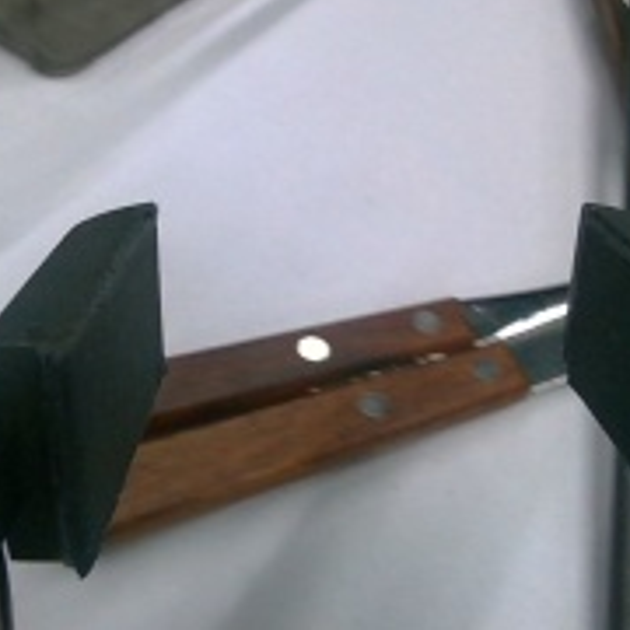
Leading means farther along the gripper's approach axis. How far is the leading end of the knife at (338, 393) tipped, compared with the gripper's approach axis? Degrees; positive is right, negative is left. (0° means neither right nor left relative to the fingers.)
67
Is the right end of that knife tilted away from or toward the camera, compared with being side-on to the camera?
Away from the camera.
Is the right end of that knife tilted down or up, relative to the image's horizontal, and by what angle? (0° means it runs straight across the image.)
18 degrees up.
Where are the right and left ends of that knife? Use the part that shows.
(576, 315) and (95, 470)
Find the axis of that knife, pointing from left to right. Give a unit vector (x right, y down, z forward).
[0.91, -0.25, 0.33]
